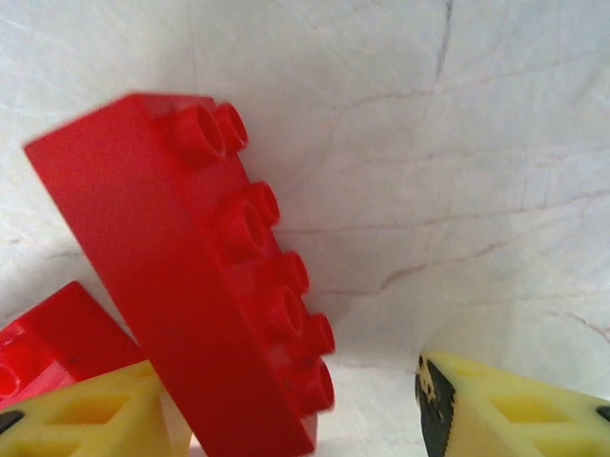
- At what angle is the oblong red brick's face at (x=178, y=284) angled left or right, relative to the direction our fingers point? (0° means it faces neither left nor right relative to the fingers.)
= 1° left
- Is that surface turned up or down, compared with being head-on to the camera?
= down
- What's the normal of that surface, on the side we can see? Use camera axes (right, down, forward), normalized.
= [-0.01, 0.28, -0.96]
